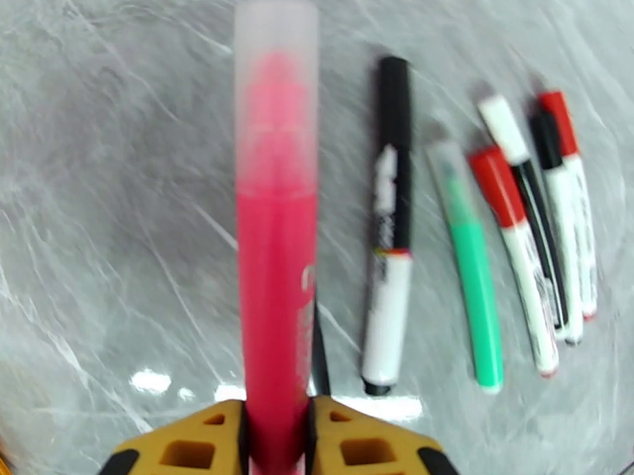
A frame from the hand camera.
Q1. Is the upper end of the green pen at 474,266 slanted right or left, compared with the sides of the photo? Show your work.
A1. Ends: upper 440,139; lower 489,395
Result: Left.

